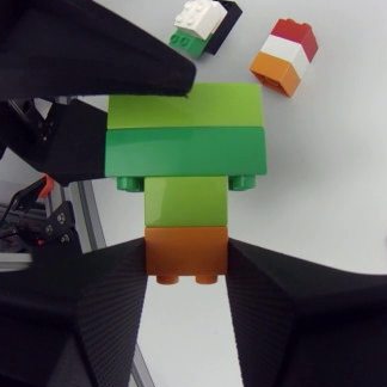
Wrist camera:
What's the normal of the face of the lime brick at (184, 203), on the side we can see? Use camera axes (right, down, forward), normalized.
x=-0.01, y=-0.02, z=-1.00
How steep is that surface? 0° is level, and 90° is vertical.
35°
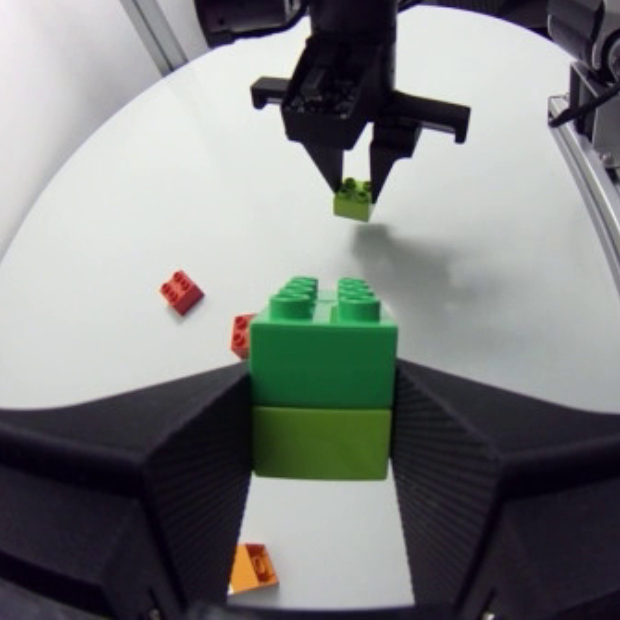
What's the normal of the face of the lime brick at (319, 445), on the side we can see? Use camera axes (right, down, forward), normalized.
x=-0.08, y=0.17, z=-0.98
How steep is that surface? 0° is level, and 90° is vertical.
43°
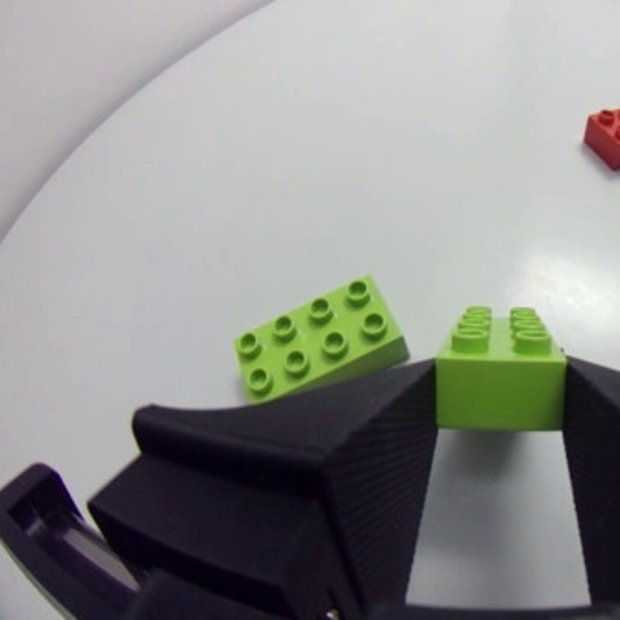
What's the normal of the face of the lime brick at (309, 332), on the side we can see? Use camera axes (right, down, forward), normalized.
x=-0.31, y=-0.47, z=-0.83
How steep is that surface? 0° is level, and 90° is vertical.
2°
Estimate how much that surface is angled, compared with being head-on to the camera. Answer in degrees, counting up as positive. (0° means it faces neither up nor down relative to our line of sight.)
27
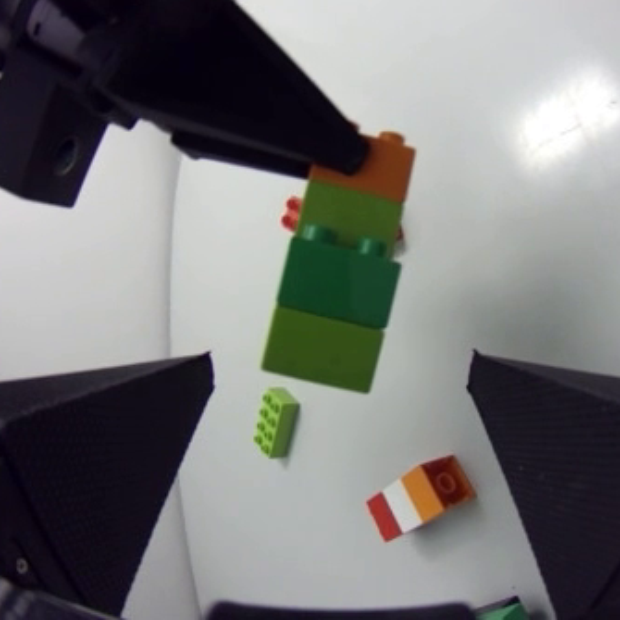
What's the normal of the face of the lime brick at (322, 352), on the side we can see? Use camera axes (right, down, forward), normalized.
x=-0.02, y=0.13, z=-0.99
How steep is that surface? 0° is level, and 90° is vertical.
56°
